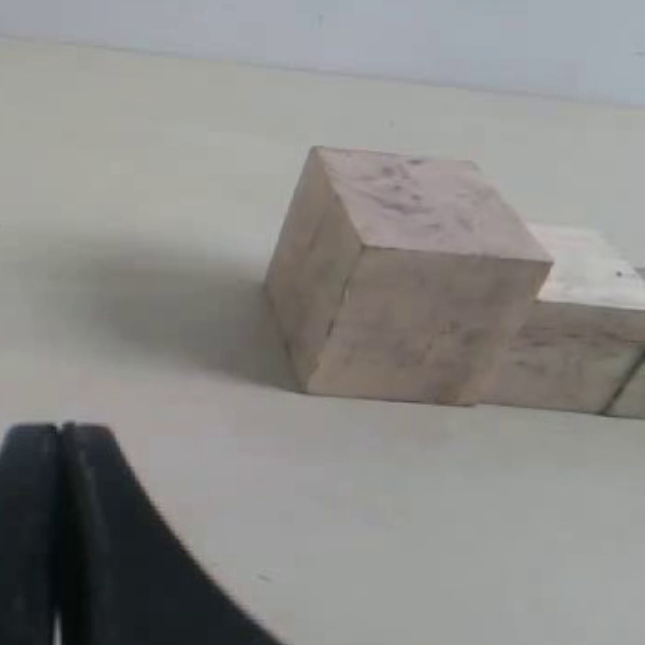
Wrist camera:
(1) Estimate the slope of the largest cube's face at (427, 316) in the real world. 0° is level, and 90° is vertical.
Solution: 89°.
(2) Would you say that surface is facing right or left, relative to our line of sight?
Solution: Right.
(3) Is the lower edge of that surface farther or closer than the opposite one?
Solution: Farther.
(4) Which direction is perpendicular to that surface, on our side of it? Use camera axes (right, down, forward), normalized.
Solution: x=0.19, y=0.65, z=-0.73
